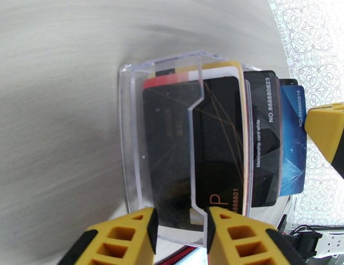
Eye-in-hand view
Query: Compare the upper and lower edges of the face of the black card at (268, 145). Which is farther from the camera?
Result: The lower edge.
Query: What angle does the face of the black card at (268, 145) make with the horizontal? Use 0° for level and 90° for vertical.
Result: 49°.
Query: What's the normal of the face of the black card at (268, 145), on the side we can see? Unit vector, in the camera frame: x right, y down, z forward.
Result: (-0.09, 0.10, -0.99)
